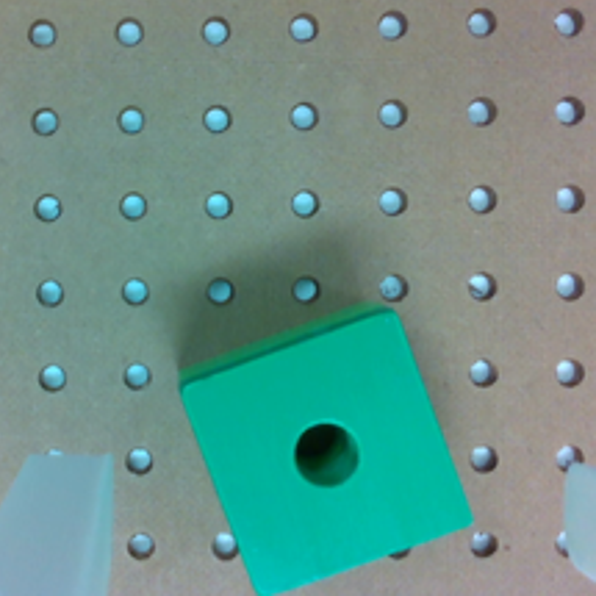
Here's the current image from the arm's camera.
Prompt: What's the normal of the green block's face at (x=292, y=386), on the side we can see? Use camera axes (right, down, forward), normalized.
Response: [0.15, 0.08, -0.99]

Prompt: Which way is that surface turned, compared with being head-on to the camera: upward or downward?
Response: Downward

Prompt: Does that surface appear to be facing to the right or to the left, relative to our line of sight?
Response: To the right

